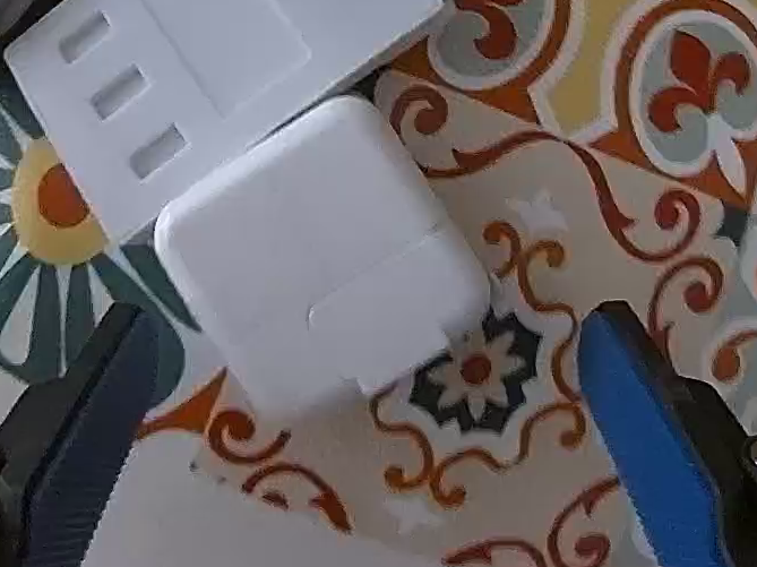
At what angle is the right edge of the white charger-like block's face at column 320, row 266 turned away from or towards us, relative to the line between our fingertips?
towards by 3 deg
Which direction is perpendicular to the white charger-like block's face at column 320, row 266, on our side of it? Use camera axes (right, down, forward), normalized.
(-0.02, 0.07, -1.00)
